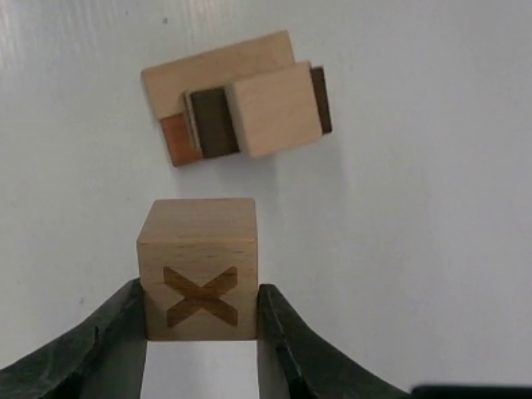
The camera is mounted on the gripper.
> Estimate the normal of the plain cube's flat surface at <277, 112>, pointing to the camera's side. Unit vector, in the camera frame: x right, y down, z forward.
(0.23, 0.16, -0.96)
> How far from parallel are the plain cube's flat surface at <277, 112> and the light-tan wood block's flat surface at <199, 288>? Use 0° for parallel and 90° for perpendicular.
13°
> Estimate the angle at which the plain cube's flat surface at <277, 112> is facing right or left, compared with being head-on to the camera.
right by 15°
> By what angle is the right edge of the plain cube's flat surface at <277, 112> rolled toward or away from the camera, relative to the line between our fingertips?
away by 9°
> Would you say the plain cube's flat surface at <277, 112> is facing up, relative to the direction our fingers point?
yes
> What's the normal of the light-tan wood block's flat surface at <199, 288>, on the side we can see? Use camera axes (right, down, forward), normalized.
(0.06, 0.31, -0.95)
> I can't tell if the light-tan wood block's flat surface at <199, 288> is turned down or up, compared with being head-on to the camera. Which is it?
down
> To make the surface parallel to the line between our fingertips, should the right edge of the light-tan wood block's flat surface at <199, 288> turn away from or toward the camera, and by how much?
0°
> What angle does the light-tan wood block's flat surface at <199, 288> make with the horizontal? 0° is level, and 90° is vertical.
11°
